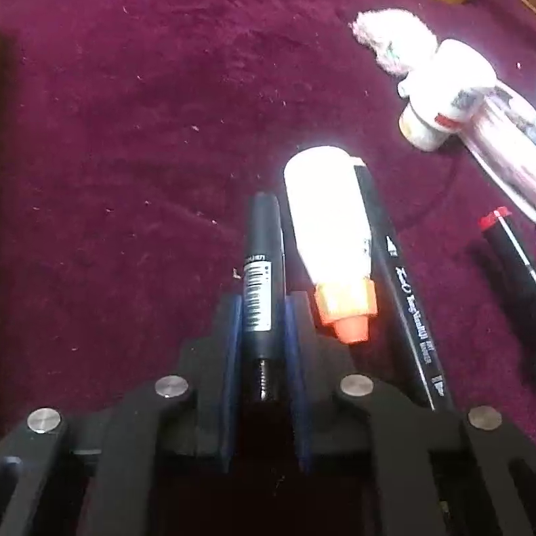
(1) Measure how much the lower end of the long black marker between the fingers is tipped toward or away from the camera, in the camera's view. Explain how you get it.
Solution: Ends: lower [265, 401]; upper [264, 192]
Axis, upper to lower (right, down, forward): (0.01, 0.83, -0.55)
Result: 32° toward the camera
